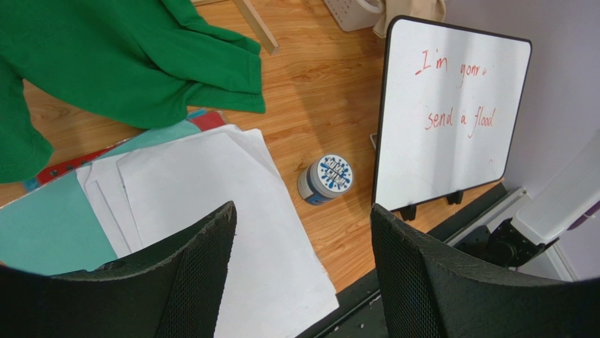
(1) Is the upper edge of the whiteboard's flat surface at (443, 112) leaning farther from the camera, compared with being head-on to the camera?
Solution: No.
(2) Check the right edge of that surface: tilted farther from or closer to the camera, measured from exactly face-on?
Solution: Farther.
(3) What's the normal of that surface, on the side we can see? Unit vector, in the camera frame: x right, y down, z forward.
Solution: [0.51, 0.25, -0.82]
